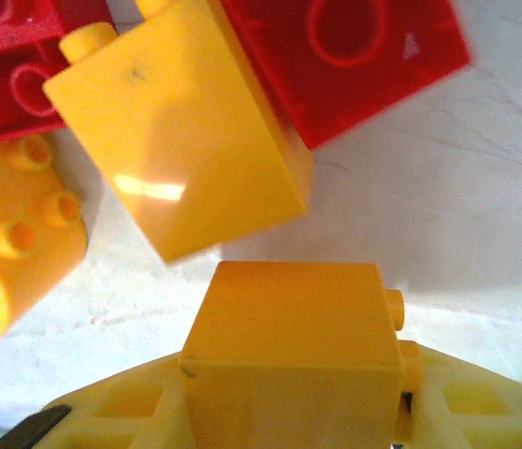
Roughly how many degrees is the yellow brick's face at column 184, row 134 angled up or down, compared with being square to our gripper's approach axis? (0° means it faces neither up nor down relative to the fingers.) 0°
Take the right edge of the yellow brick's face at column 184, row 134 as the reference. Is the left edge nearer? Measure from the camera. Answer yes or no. no
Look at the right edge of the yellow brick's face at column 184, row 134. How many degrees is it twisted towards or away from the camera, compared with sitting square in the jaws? towards the camera by 4°
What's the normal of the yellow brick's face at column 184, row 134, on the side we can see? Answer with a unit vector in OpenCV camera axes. x=-0.16, y=0.44, z=-0.88
